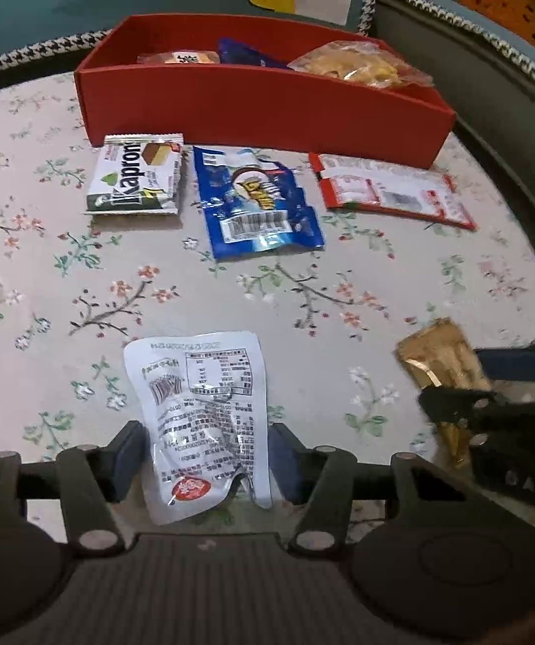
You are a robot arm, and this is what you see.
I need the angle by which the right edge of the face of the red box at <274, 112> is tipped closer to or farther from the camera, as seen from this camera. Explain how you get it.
Normal (right, down, forward): x=0.04, y=0.88, z=-0.48
Result: 6° farther
